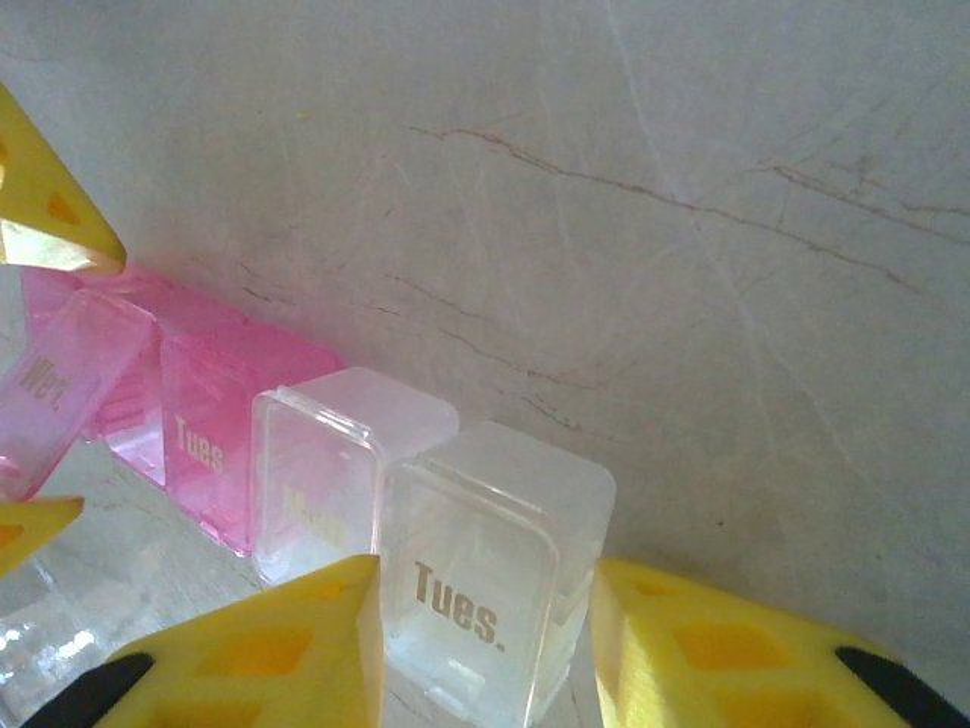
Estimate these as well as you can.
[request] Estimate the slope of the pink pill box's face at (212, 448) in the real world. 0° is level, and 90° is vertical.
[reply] 7°
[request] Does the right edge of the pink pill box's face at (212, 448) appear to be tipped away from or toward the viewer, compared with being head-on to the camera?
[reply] toward
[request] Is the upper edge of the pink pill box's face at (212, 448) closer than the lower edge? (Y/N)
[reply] Y
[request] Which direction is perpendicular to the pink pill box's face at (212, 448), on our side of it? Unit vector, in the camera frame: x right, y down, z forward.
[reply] (-0.45, 0.15, -0.88)
